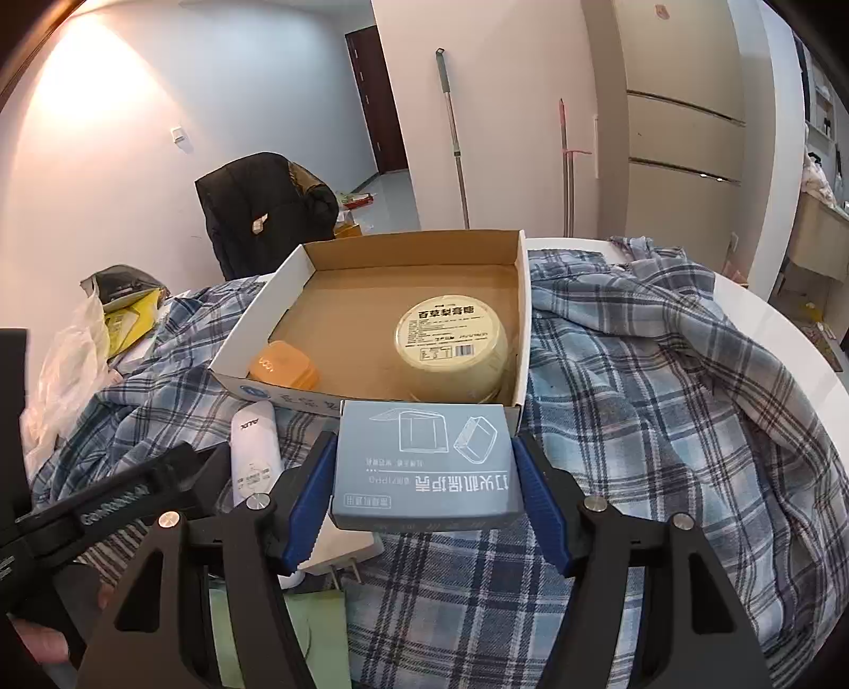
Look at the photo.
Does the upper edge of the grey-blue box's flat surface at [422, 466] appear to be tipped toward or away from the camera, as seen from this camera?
Away.
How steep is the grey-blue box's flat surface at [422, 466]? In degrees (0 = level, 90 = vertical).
16°.
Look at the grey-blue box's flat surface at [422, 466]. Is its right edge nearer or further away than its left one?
Further away.
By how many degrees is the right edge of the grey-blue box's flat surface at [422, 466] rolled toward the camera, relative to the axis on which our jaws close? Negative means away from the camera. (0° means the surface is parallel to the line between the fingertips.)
-8
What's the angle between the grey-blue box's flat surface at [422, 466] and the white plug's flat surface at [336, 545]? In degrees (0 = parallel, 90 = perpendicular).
17°.
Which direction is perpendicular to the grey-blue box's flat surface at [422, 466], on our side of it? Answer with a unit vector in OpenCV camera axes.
[0.14, -0.68, -0.72]
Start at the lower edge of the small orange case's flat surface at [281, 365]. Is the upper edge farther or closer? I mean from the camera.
Farther.
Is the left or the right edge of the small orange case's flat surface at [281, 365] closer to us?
Right.
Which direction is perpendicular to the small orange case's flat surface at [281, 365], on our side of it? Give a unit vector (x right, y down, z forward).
[-0.15, -0.69, -0.70]
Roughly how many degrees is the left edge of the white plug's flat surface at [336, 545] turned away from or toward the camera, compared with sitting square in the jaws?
Away by 9°.
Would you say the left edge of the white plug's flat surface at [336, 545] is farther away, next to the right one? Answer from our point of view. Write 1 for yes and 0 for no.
1
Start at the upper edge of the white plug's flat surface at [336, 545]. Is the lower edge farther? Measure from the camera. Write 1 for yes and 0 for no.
0
